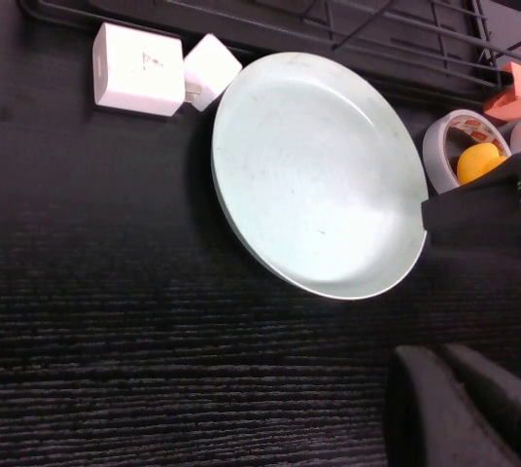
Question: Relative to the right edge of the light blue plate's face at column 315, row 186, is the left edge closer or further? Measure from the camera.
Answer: Closer.

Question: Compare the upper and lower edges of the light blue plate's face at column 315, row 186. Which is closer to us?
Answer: Lower.

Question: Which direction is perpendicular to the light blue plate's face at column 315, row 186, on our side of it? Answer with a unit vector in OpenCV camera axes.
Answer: [0.50, -0.30, -0.81]

